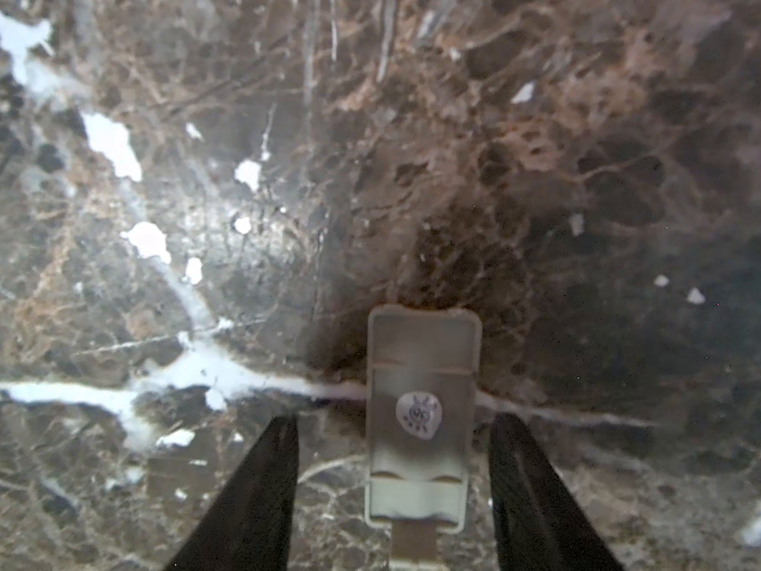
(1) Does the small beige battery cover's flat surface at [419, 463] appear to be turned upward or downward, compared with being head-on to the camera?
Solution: Down
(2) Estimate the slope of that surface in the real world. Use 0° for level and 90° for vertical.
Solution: 3 degrees
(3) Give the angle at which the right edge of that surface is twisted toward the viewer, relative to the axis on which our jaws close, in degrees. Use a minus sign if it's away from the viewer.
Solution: 4
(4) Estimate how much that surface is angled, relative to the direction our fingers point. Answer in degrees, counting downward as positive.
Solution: -14
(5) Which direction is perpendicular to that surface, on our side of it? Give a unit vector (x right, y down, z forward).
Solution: (-0.08, 0.43, -0.90)
